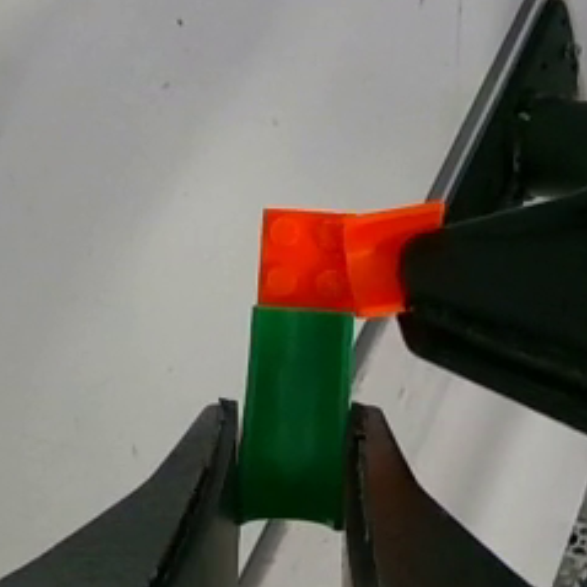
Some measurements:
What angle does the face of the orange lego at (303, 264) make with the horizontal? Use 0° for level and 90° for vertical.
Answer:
74 deg
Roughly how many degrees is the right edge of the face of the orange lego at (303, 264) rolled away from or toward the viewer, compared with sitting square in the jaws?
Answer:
10 deg toward the viewer
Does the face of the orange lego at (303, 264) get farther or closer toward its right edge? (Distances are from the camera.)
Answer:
closer
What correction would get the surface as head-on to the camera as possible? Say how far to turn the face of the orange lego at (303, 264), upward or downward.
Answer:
turn it 17 deg downward
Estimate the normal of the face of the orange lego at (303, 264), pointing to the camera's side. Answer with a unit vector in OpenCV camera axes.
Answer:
[-0.22, -0.26, -0.94]
